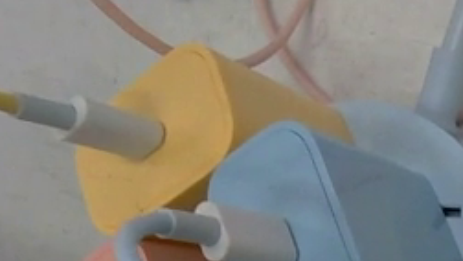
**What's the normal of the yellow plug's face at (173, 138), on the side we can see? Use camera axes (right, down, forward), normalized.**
(-0.70, -0.22, -0.68)

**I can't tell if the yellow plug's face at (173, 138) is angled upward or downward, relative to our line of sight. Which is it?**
upward

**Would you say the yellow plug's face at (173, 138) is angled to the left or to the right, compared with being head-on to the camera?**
to the left

